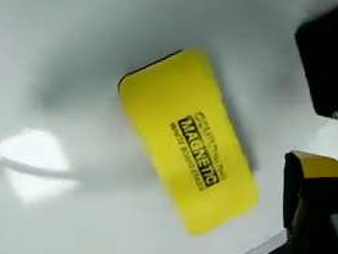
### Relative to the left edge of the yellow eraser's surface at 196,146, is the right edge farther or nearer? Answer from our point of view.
Farther.

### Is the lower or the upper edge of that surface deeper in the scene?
Lower.

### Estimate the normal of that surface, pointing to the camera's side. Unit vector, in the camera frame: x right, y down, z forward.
(0.14, 0.19, -0.97)

